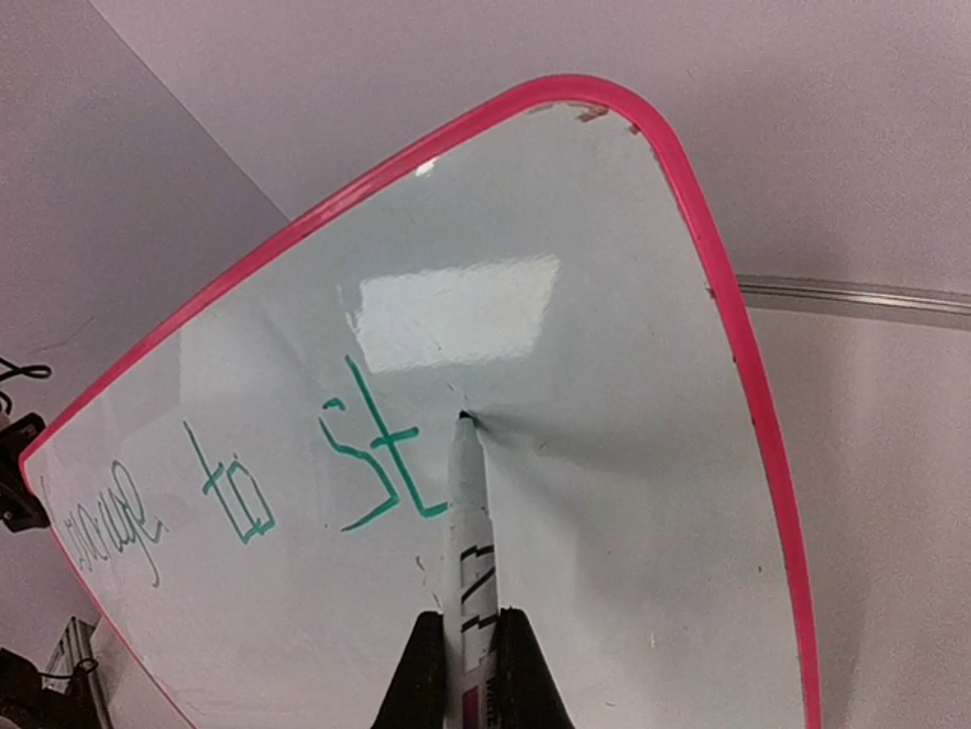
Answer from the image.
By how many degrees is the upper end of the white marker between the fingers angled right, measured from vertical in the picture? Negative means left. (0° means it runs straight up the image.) -1
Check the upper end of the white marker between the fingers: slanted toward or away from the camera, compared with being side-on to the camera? away
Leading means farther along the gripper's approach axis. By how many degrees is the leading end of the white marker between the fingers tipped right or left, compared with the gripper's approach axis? 1° left
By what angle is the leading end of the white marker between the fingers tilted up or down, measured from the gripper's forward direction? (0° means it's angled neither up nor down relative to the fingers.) 6° up
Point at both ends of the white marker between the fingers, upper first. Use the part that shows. (x=467, y=412) and (x=471, y=728)
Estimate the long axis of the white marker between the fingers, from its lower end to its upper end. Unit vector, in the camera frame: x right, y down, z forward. [-0.04, -0.53, 0.85]
